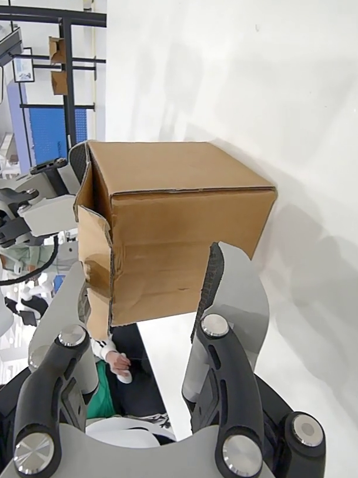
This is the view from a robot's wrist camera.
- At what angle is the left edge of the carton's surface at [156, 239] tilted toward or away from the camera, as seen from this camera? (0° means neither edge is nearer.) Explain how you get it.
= Normal (right, down, forward): (0.34, 0.55, -0.76)
Result: toward by 20°
